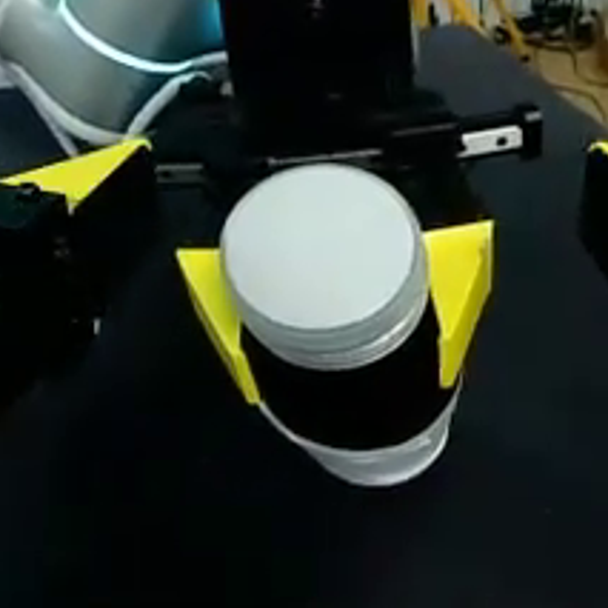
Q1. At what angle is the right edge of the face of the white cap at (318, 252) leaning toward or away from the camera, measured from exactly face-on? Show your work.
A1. Normal (right, down, forward): [-0.15, -0.22, -0.96]
Result: 8 deg toward the camera

